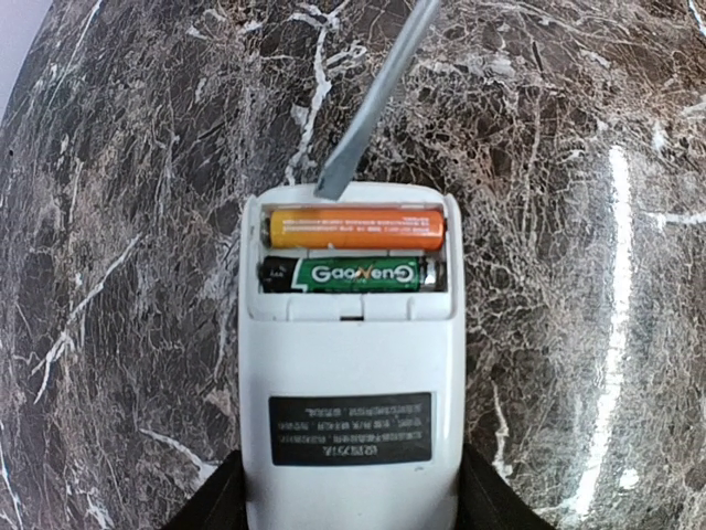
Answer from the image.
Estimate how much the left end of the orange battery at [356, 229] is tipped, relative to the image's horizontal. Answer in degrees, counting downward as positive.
-1
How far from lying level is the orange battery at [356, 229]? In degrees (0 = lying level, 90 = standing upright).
12°
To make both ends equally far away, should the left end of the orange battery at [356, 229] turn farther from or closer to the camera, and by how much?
Turn it 1° closer to the camera
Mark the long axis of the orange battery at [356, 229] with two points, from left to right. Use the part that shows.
[268, 228] and [444, 231]
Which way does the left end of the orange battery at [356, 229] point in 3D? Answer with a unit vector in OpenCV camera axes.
[-1.00, -0.02, 0.03]
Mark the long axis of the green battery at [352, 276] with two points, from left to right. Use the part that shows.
[259, 275] and [445, 276]
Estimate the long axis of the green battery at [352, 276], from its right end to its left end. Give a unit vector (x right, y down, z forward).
[-1.00, 0.00, 0.02]
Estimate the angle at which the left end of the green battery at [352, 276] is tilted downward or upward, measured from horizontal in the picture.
0°
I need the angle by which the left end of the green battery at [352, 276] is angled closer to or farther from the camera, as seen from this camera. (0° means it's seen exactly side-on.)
1° farther
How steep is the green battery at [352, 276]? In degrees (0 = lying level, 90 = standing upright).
12°
